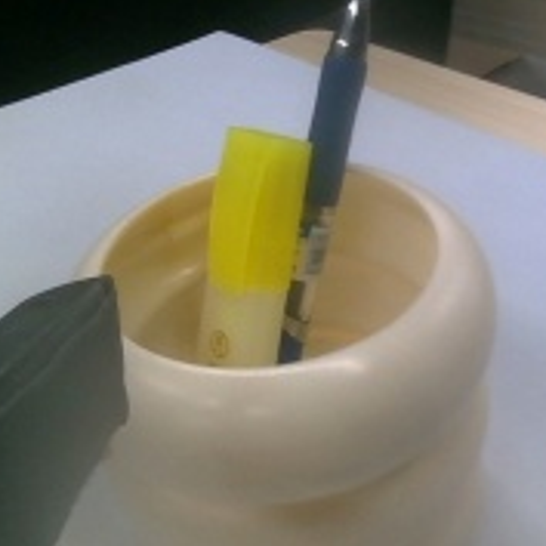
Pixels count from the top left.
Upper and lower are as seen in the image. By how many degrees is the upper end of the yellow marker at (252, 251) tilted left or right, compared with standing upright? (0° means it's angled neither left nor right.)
Right by 21°.
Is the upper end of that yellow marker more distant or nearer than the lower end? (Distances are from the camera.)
Nearer.
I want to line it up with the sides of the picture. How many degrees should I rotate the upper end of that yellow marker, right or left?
Turn it left by 9°.
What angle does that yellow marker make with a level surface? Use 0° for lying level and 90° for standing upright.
62°.
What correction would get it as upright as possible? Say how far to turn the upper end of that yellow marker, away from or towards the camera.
Turn it towards the camera by 20°.
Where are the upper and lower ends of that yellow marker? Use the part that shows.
(271, 134) and (233, 367)
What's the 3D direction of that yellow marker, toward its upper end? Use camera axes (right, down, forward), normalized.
x=0.16, y=-0.95, z=-0.27
